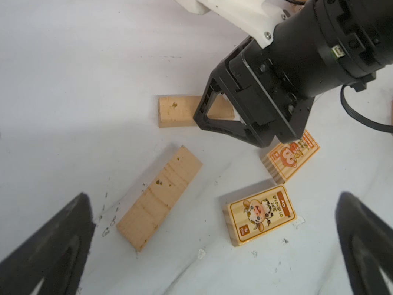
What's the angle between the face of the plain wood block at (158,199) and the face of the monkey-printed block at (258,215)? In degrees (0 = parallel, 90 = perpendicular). 1 degree
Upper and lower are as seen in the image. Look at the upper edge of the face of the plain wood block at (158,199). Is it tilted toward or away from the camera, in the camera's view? away
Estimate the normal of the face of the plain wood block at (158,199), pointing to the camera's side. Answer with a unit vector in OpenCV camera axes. [0.22, -0.30, -0.93]
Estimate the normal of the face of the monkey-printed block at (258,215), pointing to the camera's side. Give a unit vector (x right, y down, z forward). [0.20, -0.31, -0.93]
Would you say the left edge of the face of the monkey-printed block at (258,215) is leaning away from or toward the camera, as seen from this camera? toward
